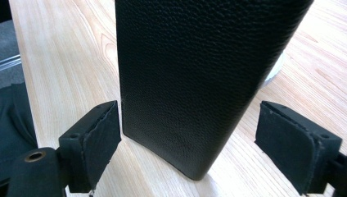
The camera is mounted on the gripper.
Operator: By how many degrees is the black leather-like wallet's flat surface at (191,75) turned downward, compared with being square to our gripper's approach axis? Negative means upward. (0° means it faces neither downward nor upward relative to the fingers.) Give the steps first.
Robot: Normal (right, down, forward): x=-0.51, y=0.50, z=-0.70
Fingers: x=-0.01, y=-0.31, z=0.95
Result: 18
